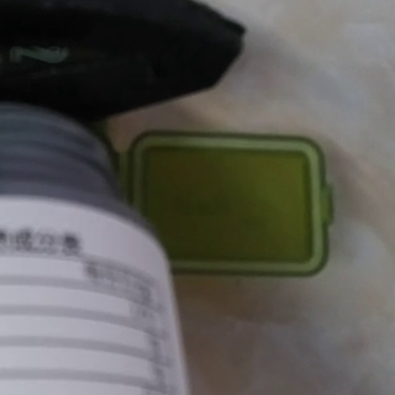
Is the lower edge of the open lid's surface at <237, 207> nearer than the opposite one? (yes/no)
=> Yes
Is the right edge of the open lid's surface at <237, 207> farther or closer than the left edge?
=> Farther
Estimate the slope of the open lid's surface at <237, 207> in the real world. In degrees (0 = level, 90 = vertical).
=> 2 degrees
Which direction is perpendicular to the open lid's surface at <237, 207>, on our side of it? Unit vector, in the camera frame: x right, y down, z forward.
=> (0.18, -0.22, -0.96)
